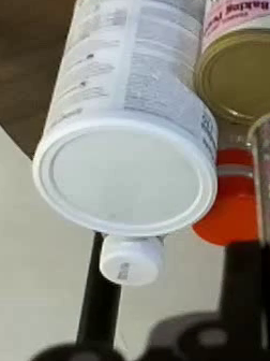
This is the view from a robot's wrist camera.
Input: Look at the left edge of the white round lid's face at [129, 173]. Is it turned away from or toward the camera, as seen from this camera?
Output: away
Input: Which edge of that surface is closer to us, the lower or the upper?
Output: upper
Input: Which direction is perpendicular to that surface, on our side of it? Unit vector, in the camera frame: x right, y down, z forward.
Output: x=-0.14, y=0.75, z=-0.65
